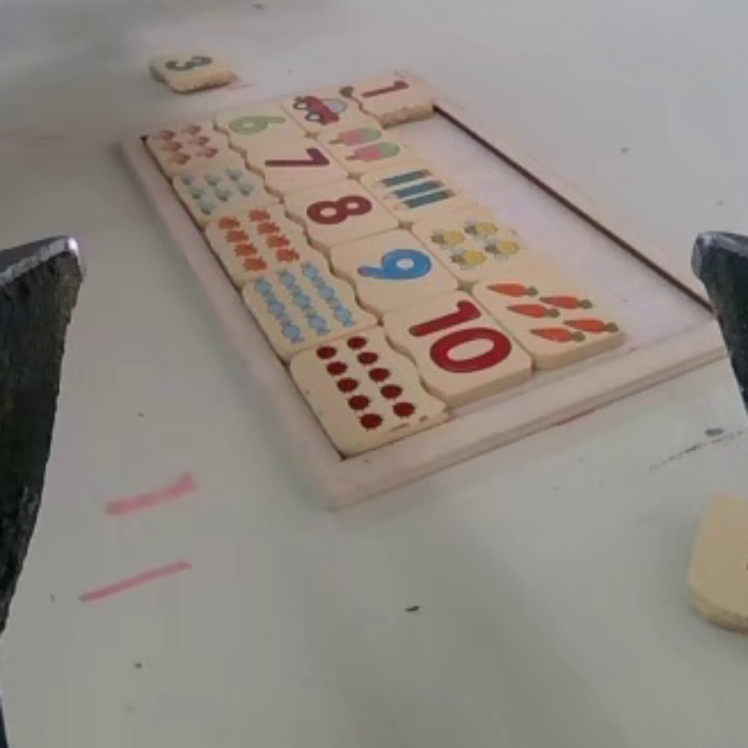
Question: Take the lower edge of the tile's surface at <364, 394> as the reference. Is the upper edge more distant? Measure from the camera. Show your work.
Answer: Normal (right, down, forward): [-0.06, -0.73, -0.69]
Result: yes

